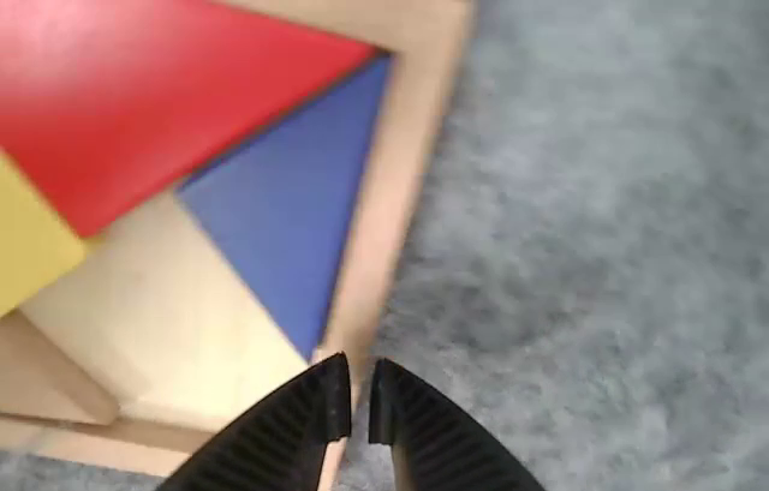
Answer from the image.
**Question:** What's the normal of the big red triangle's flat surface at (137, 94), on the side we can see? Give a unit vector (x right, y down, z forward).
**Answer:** x=0.03, y=0.35, z=-0.94

